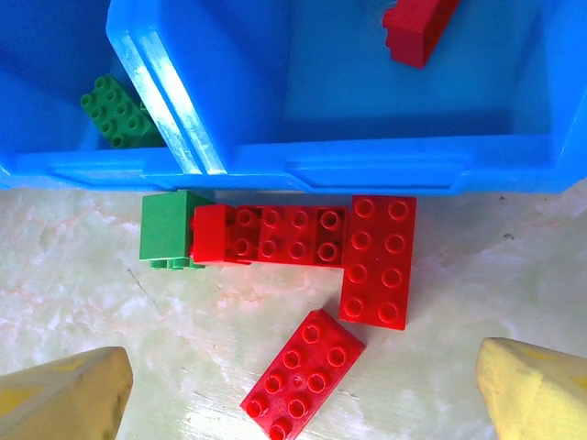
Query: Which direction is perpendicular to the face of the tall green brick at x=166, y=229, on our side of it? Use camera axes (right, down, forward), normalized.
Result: (-0.33, -0.17, -0.93)
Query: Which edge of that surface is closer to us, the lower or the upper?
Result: Lower
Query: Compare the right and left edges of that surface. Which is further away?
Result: Left
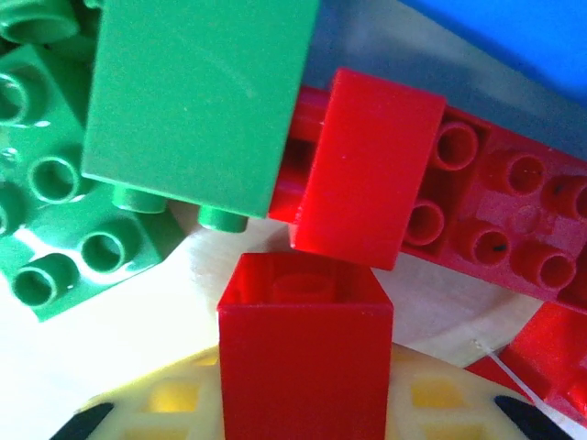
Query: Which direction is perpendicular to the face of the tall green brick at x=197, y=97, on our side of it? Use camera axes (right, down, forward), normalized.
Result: (0.05, 0.21, -0.98)
